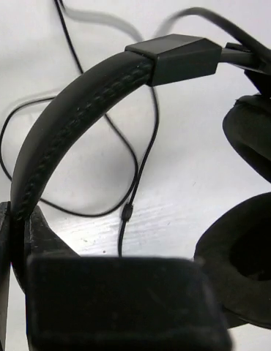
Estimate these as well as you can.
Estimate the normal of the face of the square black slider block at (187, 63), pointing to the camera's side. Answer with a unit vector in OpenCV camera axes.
x=0.51, y=0.59, z=-0.62

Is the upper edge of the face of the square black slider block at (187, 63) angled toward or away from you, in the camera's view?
toward me

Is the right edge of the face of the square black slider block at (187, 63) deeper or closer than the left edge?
deeper

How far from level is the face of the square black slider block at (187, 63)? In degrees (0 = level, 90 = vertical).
38°

